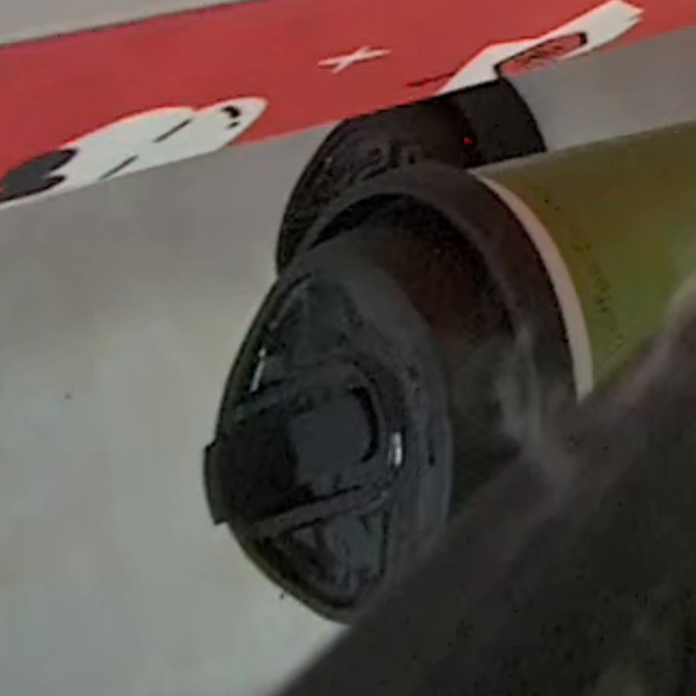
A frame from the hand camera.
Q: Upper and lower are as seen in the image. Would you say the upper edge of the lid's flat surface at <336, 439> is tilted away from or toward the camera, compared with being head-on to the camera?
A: Toward the camera.
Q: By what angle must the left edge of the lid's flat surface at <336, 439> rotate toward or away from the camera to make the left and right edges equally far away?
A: Turn it 54 degrees toward the camera.
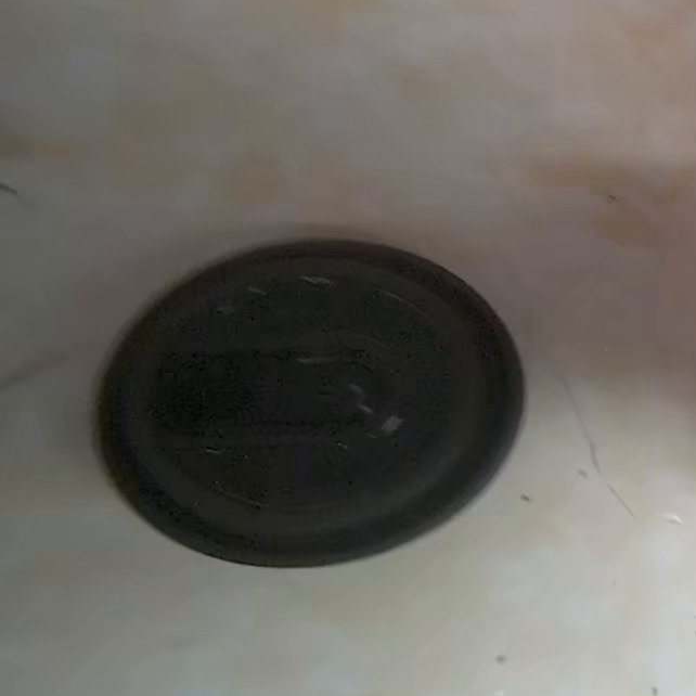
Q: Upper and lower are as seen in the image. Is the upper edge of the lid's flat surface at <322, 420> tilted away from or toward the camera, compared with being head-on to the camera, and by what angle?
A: 5 degrees away from the camera.
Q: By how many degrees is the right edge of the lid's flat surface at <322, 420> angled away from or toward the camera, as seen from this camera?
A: 9 degrees toward the camera.
